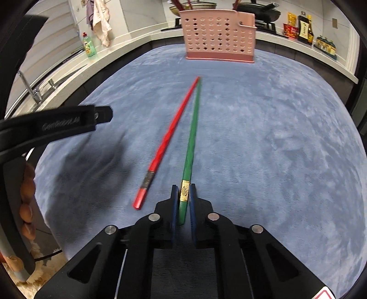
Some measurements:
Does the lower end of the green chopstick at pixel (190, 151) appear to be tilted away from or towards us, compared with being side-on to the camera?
Towards
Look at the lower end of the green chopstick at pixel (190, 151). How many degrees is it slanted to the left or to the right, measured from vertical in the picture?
8° left
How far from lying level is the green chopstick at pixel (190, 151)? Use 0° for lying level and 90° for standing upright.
1°
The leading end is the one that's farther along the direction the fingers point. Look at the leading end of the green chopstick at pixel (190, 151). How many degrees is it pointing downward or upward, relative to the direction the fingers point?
42° up
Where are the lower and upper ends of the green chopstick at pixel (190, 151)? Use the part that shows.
(179, 225) and (200, 78)
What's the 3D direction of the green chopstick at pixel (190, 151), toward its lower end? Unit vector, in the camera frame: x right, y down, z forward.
(-0.14, 0.81, -0.57)
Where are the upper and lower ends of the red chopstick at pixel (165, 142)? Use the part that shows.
(198, 76) and (135, 209)
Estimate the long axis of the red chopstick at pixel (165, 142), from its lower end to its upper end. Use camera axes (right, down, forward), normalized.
(0.29, -0.79, 0.54)
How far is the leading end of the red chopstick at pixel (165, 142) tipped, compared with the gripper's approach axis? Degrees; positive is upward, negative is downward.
43
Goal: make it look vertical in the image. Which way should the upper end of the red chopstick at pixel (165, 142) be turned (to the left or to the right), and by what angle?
Turn it 25° left
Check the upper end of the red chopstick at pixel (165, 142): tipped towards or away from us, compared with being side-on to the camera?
Away
